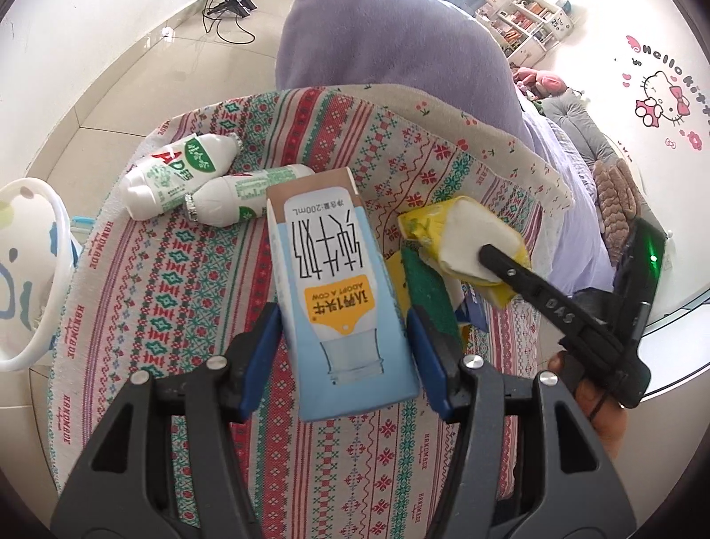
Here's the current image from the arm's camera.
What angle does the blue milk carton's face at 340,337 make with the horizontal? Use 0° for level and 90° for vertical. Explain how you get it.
Normal (right, down, forward): x=0.00, y=-0.30, z=-0.95
Up: x=0.50, y=-0.32, z=-0.81
Result: 30°
